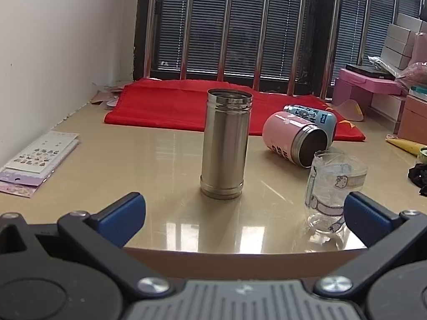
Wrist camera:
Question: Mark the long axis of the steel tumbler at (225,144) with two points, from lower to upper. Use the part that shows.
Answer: (220,199) and (231,89)

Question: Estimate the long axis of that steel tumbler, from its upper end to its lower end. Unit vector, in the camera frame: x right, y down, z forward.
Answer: x=-0.08, y=0.92, z=0.39

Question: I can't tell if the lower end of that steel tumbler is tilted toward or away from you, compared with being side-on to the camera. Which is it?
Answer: Away

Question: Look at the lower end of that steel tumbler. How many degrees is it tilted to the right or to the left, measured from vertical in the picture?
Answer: 5° left

